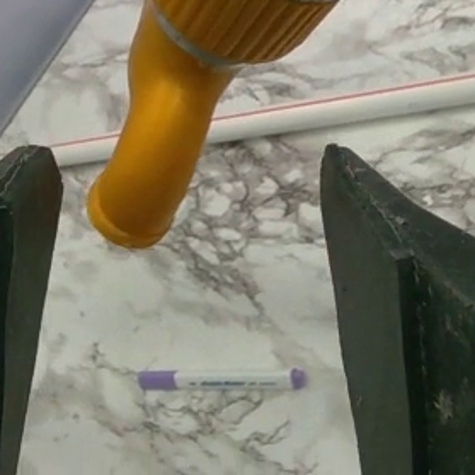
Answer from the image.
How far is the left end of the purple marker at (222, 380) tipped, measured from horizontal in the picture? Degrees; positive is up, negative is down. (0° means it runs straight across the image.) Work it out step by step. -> Ends: left (136, 380); right (307, 380)
Result: 0
